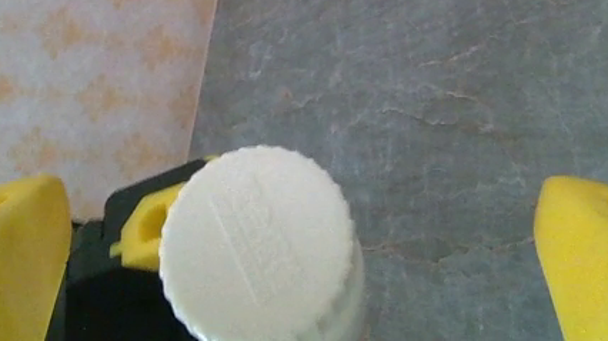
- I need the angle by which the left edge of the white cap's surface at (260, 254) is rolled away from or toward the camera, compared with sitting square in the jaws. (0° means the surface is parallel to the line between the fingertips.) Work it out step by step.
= Normal (right, down, forward): (-0.09, -0.37, -0.92)
Line between the fingertips: (1.00, 0.00, 0.00)
Result: away from the camera by 5 deg
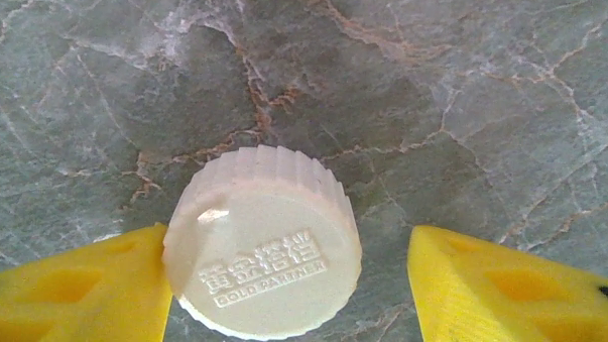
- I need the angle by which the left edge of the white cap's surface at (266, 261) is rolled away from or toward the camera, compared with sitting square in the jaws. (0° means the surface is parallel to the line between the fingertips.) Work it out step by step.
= Normal (right, down, forward): (0.04, 0.48, -0.87)
Line between the fingertips: (1.00, 0.00, 0.03)
Result: 0 deg
